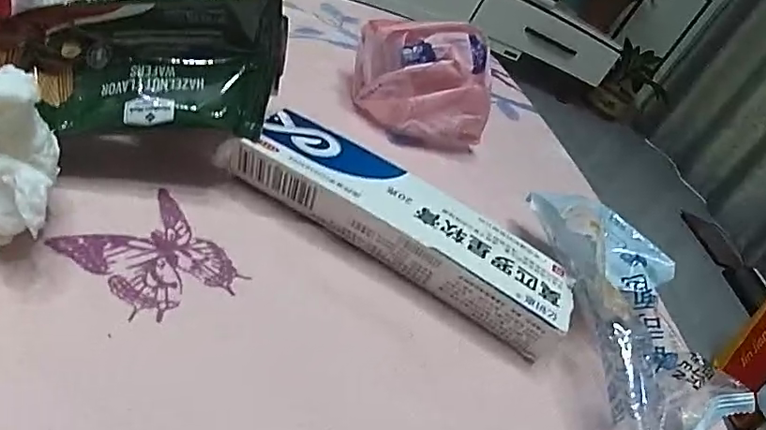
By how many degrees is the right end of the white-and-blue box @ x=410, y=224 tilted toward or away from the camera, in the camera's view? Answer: 5 deg toward the camera
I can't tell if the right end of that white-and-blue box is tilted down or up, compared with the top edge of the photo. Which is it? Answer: down
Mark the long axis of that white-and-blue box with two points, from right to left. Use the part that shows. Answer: x=569, y=328 and x=245, y=132
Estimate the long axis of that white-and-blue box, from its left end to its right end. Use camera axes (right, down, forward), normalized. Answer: [0.85, 0.52, -0.13]
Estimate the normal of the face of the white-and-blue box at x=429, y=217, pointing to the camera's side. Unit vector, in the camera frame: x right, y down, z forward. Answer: [0.37, -0.76, -0.54]
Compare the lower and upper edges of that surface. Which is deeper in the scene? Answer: the upper edge
